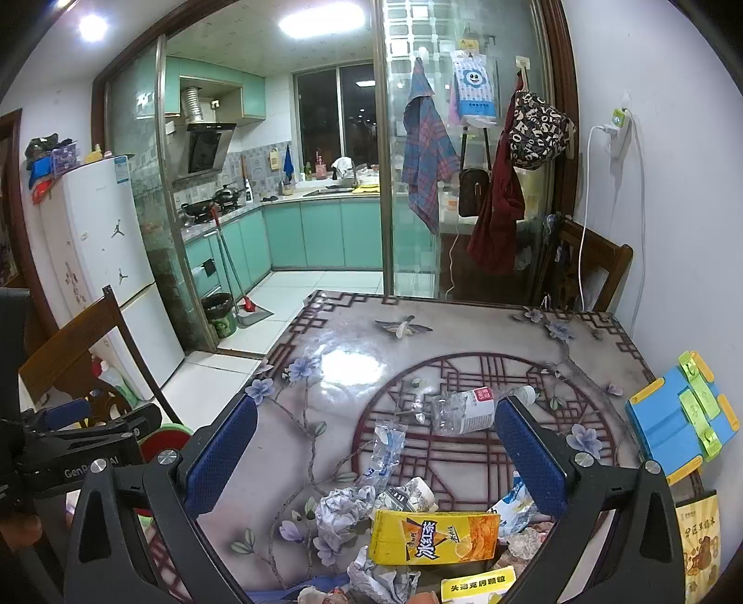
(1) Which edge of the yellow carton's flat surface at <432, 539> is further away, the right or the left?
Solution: Right.
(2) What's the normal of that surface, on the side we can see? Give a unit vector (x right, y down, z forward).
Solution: (0.21, -0.53, -0.82)
